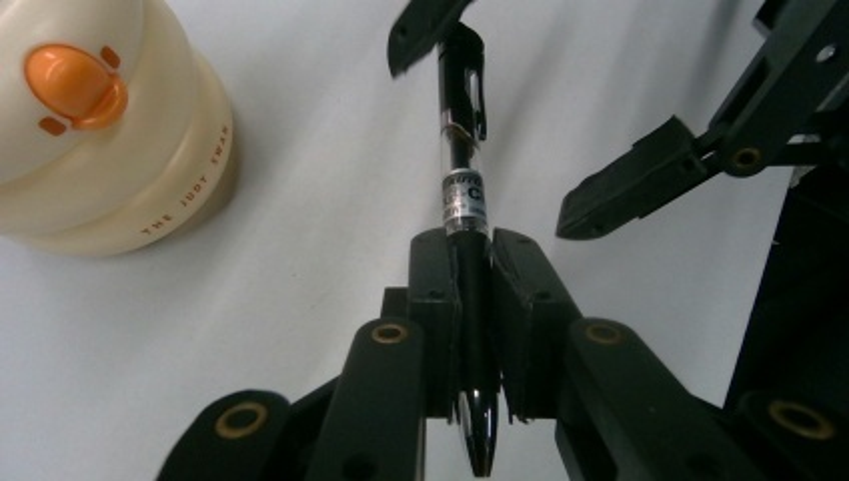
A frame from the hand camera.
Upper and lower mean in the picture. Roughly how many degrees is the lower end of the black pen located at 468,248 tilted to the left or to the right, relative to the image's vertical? Right by 3°
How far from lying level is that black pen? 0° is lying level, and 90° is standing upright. 7°
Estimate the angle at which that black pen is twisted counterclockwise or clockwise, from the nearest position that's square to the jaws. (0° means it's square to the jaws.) CCW by 1°
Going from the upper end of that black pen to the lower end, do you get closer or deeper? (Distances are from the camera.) Closer
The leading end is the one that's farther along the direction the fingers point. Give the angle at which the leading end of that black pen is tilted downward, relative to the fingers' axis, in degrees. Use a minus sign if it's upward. -51
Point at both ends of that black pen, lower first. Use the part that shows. 482,476 and 454,25
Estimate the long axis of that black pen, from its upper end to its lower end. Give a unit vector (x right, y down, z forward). (0.02, 0.93, -0.37)
